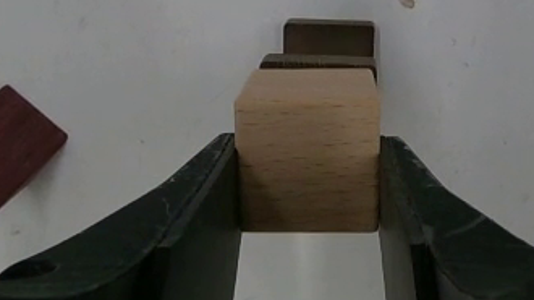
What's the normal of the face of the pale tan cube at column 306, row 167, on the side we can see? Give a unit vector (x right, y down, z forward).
[-0.11, 0.33, -0.94]

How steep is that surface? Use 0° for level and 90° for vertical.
3°.

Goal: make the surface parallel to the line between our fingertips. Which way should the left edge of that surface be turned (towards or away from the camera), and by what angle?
Turn it 1° towards the camera.

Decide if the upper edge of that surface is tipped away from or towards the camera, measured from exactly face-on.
Towards the camera.

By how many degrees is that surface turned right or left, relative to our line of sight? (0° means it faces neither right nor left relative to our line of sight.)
3° left.

